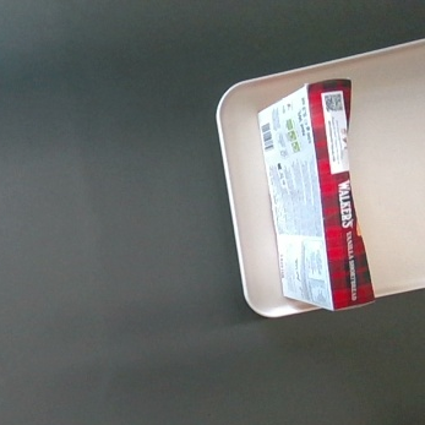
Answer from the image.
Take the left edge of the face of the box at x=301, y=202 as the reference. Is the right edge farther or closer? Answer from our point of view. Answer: closer
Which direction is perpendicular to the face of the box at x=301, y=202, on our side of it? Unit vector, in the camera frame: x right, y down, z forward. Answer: x=-0.94, y=0.17, z=-0.28
